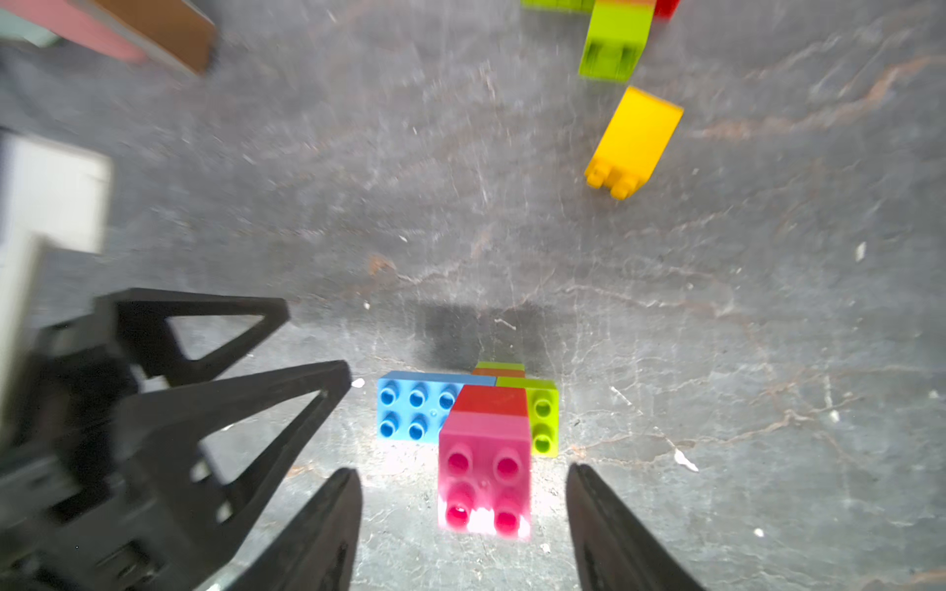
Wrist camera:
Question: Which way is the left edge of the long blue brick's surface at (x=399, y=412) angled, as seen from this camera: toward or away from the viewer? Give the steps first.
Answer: Normal (right, down, forward): (-0.19, -0.06, -0.98)
Result: Away

